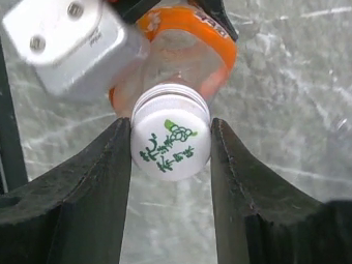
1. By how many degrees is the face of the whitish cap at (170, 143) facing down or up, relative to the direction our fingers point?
29 deg up
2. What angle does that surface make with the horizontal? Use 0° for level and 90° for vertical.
16 deg
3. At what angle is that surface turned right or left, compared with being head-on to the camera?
5 deg left
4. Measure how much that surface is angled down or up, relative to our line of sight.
31 deg down
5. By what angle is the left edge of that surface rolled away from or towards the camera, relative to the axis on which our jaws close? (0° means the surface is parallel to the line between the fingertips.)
2 deg away from the camera
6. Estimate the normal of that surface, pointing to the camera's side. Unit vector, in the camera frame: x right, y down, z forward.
x=-0.07, y=0.48, z=-0.87
